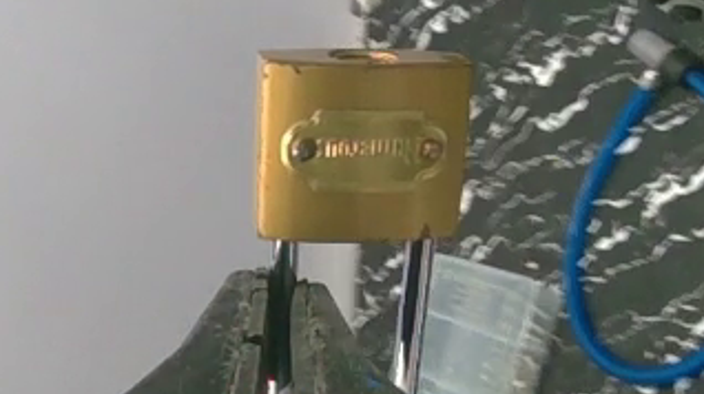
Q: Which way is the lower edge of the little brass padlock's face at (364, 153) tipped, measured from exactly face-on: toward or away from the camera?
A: Away from the camera.
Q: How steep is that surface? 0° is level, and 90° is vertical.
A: 75 degrees.
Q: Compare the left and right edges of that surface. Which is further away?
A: The right edge.
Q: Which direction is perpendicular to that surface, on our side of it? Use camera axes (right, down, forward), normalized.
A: (0.15, 0.28, -0.95)
